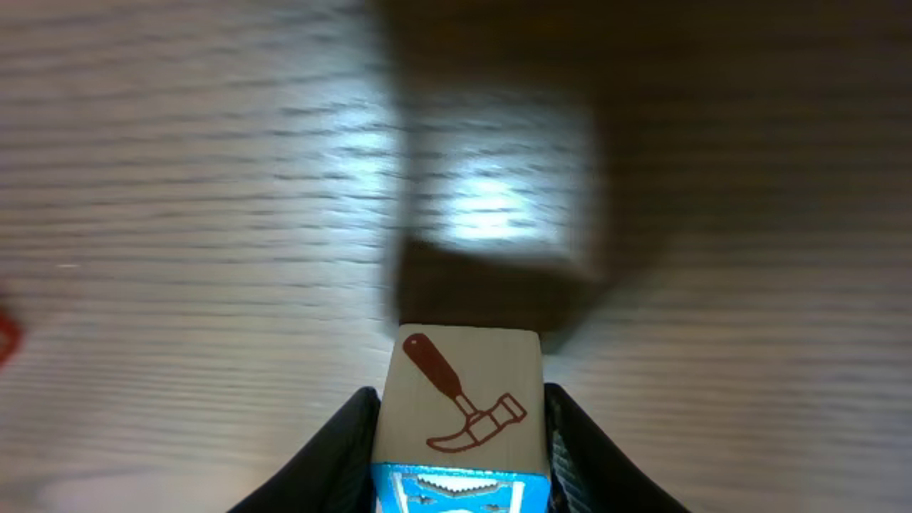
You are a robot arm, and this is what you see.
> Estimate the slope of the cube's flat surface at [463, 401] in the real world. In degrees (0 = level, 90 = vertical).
86 deg
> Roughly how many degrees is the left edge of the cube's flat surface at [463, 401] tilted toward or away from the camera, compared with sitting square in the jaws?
0 deg
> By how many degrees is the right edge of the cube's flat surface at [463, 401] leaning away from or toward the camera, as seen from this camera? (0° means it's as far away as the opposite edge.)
away by 1 deg
